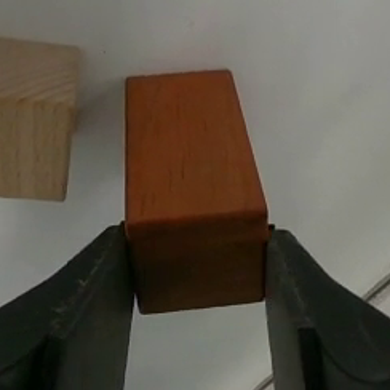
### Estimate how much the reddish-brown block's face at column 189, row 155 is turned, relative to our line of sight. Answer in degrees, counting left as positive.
6

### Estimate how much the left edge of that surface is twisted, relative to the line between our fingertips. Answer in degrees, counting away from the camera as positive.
1

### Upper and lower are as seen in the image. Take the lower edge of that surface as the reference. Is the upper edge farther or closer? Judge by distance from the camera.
farther

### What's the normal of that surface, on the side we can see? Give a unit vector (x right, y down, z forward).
[-0.06, -0.74, -0.68]

